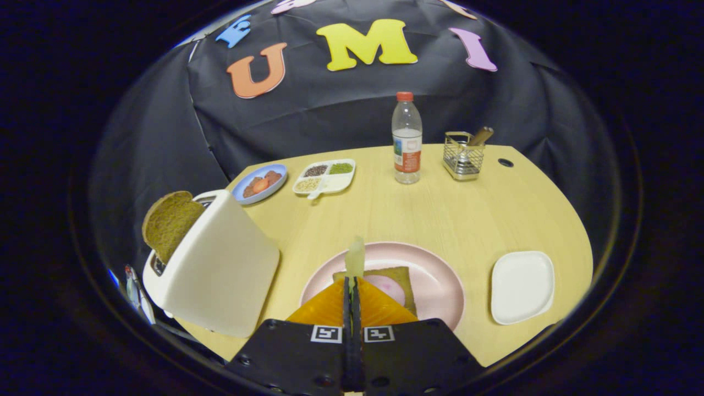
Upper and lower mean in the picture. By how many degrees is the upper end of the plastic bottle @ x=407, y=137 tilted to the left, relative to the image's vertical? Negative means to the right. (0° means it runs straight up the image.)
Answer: 1
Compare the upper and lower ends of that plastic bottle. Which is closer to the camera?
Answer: The upper end.
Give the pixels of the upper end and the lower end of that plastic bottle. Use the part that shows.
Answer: x=404, y=92 and x=406, y=184
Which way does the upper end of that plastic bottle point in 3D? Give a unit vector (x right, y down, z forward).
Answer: (-0.13, -0.81, -0.57)
